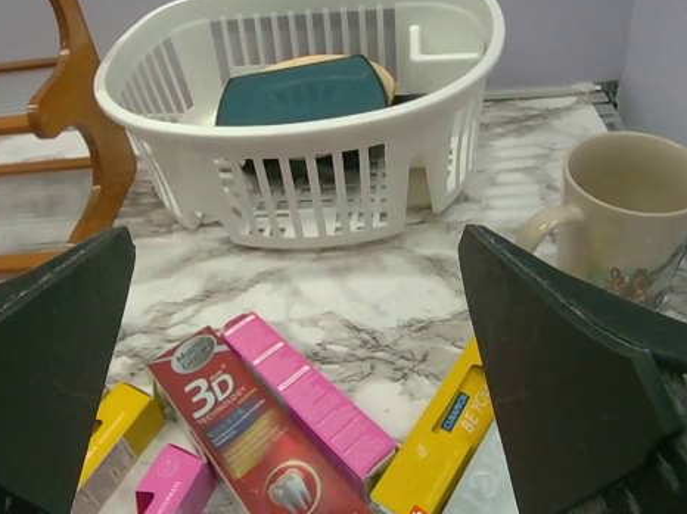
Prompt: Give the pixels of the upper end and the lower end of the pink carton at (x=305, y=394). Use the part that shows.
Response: (x=233, y=319) and (x=384, y=475)

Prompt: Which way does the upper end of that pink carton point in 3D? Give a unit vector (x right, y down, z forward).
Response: (-0.67, -0.49, 0.56)

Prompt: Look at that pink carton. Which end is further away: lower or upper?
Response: upper

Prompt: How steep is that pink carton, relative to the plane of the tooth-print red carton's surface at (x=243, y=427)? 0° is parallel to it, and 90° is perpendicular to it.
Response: 2°

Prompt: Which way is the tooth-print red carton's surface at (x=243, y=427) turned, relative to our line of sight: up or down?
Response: up

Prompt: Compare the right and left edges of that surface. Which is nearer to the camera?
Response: right

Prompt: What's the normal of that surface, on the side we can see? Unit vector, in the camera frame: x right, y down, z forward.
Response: (-0.10, -0.72, -0.69)

